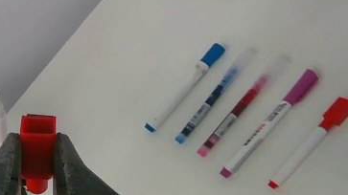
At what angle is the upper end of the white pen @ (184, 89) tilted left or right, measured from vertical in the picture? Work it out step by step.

Ends: upper (221, 44); lower (150, 131)
Result: 39° right

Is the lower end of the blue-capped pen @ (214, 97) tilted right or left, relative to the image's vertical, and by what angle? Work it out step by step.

Ends: lower (178, 143); upper (252, 47)
Result: 38° left

